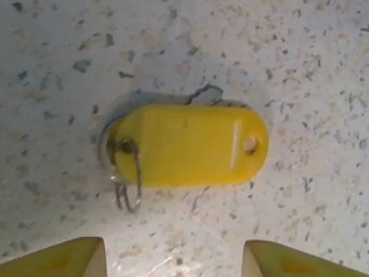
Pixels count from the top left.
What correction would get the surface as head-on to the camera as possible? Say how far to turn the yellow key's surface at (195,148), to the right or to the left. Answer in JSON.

{"turn": "left", "degrees": 30}

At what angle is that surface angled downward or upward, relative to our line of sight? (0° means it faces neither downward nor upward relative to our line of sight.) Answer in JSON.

{"direction": "down", "degrees": 8}

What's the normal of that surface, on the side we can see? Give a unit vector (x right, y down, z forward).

[0.48, 0.11, -0.87]

